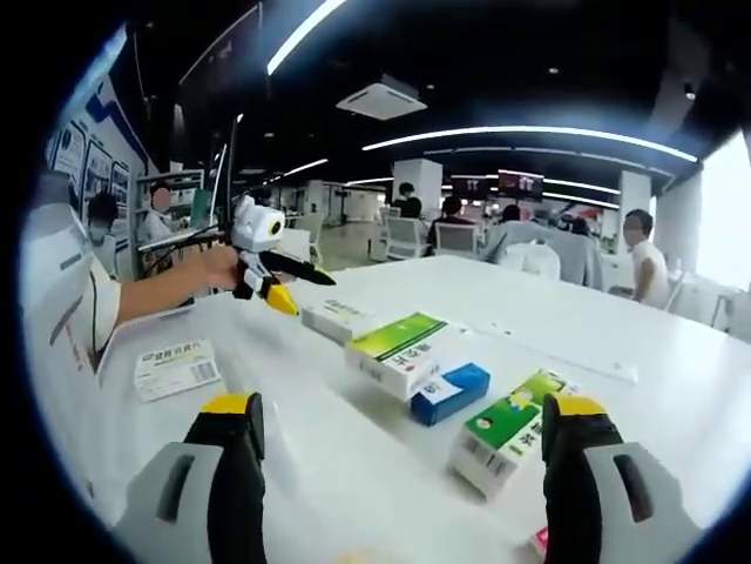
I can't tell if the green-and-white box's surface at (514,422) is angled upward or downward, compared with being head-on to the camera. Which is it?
Upward.

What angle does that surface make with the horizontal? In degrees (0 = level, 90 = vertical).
0 degrees.

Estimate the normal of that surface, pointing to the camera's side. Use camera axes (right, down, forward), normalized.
x=0.02, y=-0.96, z=-0.28

